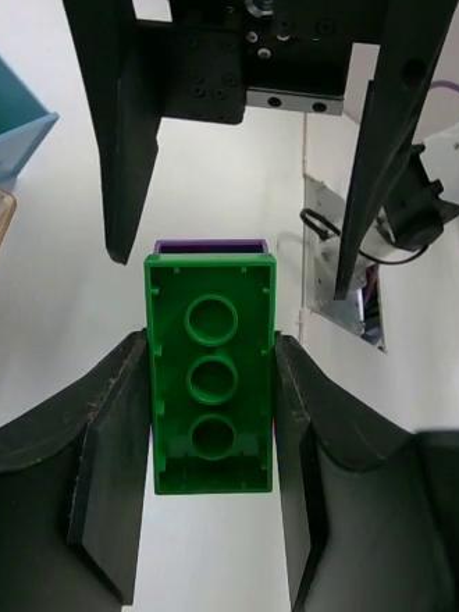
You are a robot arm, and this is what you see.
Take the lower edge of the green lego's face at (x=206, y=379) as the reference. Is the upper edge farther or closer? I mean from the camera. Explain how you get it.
Normal (right, down, forward): x=0.00, y=0.23, z=-0.97
Result: Closer.

